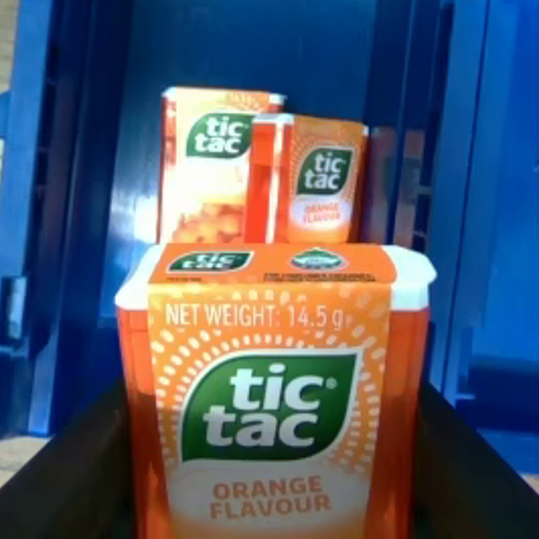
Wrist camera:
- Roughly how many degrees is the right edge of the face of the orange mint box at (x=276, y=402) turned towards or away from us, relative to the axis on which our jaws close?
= 3 degrees away from us.
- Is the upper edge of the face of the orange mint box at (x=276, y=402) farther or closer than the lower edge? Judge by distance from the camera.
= Closer.
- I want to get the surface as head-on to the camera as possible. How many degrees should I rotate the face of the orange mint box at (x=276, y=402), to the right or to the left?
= Turn it 1 degree to the left.
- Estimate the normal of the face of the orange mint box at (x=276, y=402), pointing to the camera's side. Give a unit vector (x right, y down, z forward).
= x=0.00, y=0.33, z=-0.94
